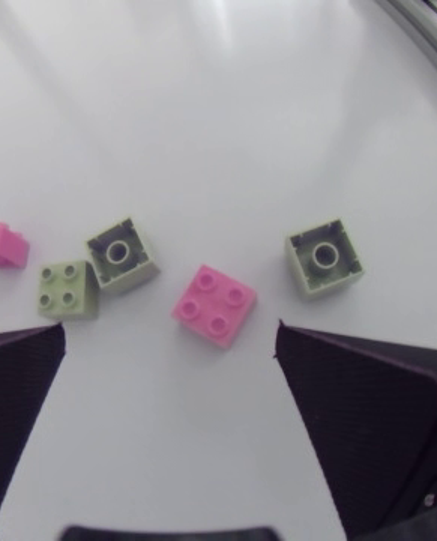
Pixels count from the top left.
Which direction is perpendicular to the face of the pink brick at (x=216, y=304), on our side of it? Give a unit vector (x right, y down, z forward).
x=-0.10, y=-0.32, z=-0.94

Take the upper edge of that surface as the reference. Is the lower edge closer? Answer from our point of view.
yes

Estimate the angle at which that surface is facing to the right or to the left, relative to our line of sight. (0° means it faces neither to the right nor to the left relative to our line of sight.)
6° left

